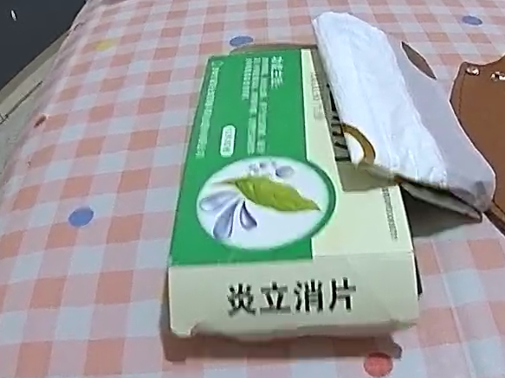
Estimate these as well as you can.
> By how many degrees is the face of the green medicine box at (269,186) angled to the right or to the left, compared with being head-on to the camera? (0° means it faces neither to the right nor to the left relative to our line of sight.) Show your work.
Normal (right, down, forward): (-0.11, -0.71, -0.69)
Result: 7 degrees left
